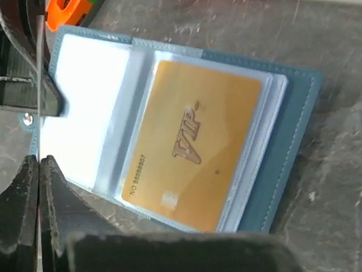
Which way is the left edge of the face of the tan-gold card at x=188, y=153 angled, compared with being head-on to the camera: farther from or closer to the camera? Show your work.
Normal (right, down, forward): [-0.29, 0.08, -0.95]
Result: Farther from the camera.
